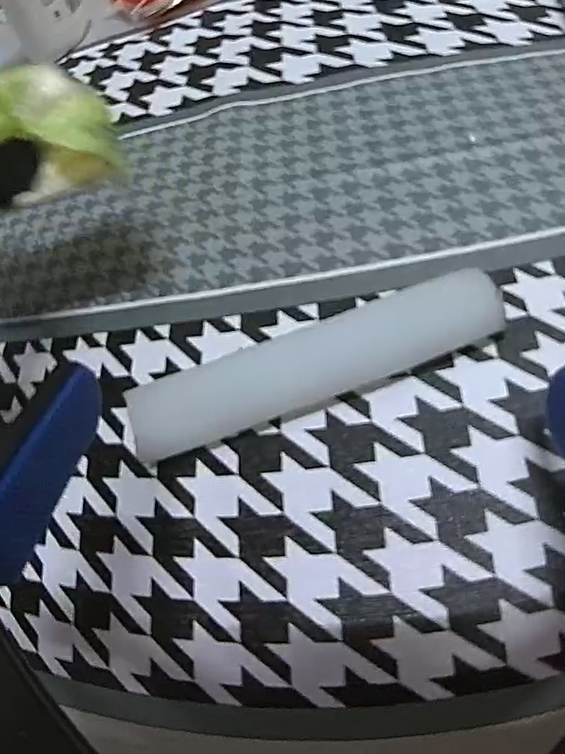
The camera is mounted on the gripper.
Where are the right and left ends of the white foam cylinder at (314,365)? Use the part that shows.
(496,286) and (128,431)
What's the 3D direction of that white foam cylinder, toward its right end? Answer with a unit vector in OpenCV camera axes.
x=0.93, y=-0.36, z=-0.11
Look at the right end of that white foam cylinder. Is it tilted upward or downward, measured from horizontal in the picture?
Upward.
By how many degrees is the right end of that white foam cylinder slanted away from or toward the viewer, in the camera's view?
3 deg toward the viewer.
